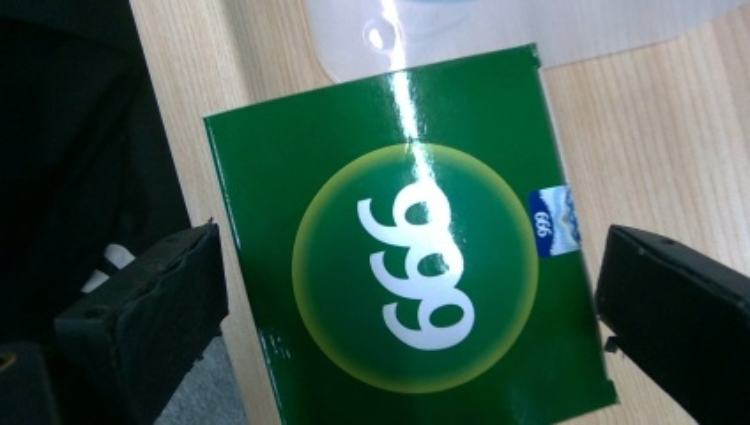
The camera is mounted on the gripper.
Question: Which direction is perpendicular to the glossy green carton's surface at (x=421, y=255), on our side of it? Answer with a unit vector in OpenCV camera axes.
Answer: [0.06, 0.00, -1.00]

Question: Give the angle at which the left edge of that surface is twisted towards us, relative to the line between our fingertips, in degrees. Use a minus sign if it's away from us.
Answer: 3

